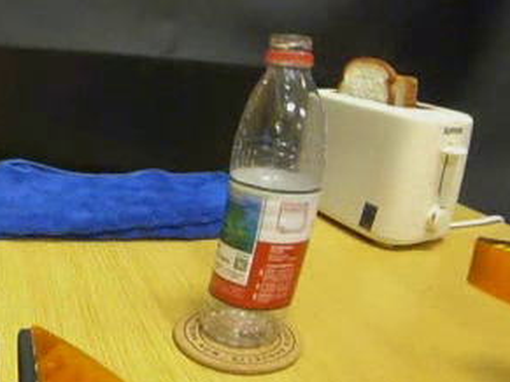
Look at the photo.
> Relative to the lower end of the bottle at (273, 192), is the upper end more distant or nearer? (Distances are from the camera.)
nearer
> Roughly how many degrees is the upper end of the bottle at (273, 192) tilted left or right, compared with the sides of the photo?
right by 8 degrees
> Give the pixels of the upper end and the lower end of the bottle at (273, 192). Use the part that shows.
(286, 34) and (241, 348)
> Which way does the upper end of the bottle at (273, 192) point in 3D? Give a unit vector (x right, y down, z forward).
x=0.11, y=-0.98, z=-0.15
